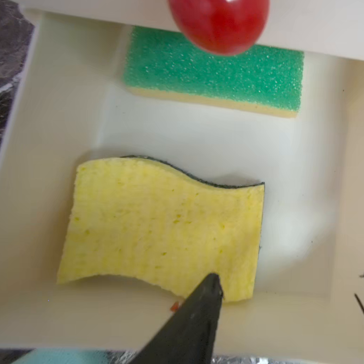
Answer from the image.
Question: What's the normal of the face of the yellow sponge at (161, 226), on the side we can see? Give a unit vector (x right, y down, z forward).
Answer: (-0.28, 0.01, -0.96)

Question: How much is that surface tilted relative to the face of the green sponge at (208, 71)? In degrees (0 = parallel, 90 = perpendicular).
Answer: 3 degrees

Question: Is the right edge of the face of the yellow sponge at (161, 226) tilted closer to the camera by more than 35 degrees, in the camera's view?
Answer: no

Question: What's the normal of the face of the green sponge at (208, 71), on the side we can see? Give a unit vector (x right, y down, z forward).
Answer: (-0.29, 0.06, -0.96)

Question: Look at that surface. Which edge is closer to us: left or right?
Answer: right

